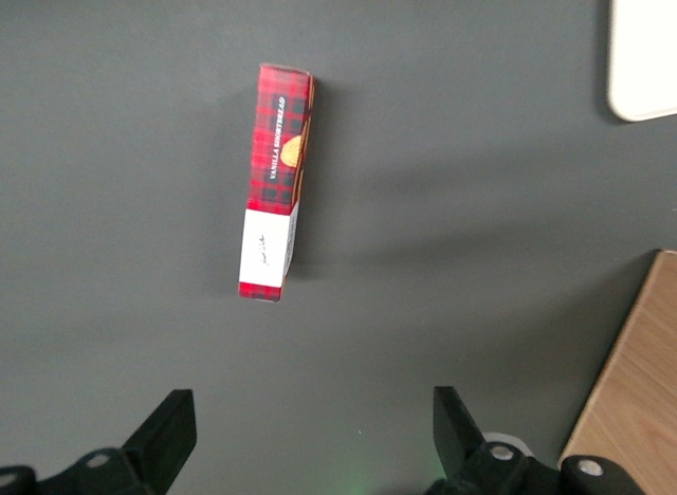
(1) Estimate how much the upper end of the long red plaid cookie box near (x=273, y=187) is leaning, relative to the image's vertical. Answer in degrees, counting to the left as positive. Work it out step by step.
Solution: Ends: upper (x=289, y=68); lower (x=259, y=299)
Result: -7
